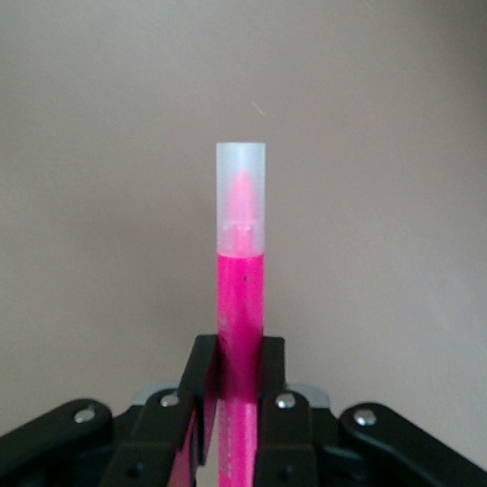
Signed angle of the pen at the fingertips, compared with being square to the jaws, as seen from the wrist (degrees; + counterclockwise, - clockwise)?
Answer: -1
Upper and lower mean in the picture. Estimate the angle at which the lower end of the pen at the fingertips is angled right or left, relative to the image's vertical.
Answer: 0°
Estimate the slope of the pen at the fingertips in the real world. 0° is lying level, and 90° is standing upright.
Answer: 9°
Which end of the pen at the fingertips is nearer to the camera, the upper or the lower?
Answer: the upper end
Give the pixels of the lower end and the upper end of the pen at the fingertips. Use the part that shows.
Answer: column 240, row 486 and column 241, row 143
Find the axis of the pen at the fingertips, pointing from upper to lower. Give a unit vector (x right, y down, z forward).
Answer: (0.00, 0.99, 0.10)
